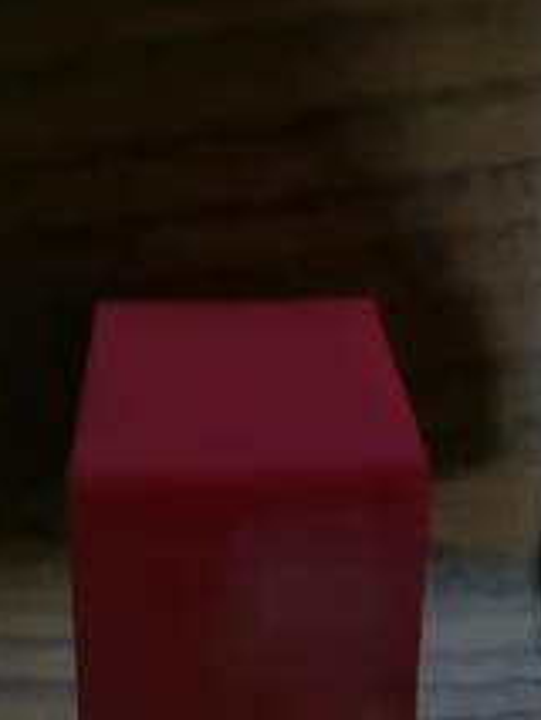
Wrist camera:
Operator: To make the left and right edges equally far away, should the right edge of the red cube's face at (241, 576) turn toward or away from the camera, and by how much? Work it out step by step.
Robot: Normal (right, down, forward): [0.09, 0.44, -0.89]
Result: turn it toward the camera by 5 degrees
